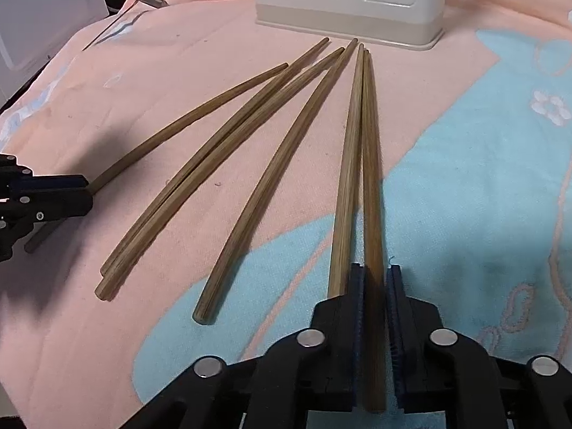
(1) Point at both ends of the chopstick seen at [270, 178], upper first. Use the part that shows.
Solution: [355, 40] and [200, 323]
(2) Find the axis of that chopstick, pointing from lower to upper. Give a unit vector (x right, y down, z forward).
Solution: x=0.38, y=-0.80, z=0.47
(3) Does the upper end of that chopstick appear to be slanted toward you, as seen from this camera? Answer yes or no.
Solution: no
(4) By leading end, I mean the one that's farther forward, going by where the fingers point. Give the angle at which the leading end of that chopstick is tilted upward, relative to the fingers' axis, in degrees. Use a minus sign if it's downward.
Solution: 37
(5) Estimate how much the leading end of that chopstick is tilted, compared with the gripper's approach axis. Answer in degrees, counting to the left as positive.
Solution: -17
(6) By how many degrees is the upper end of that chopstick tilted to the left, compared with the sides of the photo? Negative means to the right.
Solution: -29
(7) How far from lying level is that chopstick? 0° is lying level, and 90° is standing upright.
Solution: 0°
